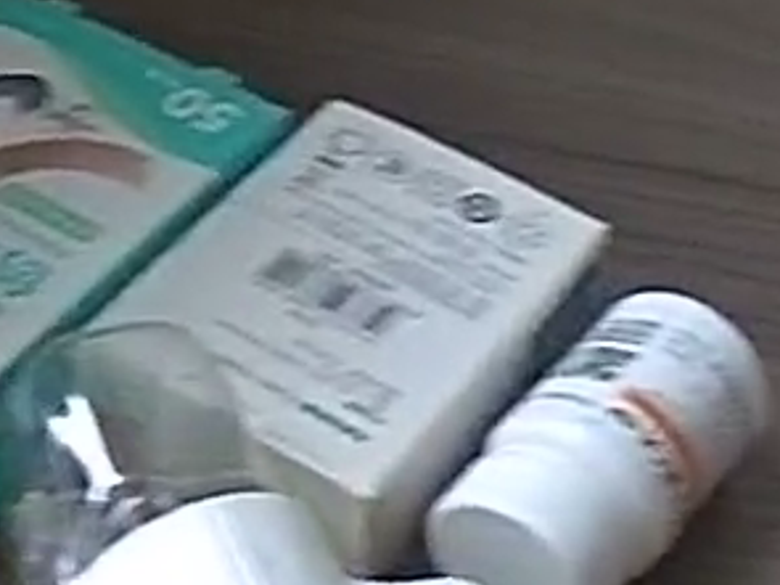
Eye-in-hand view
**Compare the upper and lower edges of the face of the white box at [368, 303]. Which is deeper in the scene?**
Upper.

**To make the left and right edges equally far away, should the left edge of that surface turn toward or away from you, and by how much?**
Turn it 7° away from me.

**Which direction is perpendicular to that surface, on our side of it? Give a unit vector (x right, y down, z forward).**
(0.09, -0.71, -0.70)

